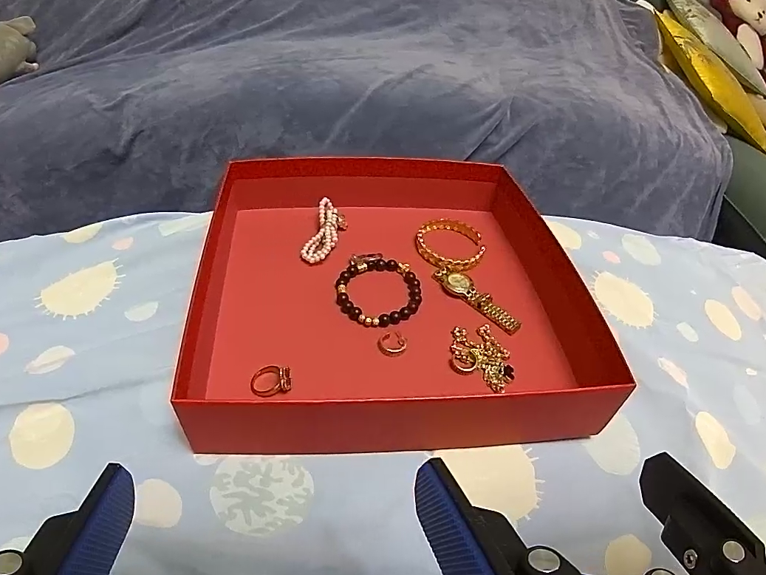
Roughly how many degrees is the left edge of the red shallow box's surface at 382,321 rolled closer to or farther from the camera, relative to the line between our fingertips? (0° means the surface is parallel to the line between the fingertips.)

farther by 4 degrees

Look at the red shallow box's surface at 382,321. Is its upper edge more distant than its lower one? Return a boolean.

true

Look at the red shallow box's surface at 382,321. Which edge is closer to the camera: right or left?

left

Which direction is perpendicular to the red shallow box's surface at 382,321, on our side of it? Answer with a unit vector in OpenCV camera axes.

(0.10, -0.74, -0.66)

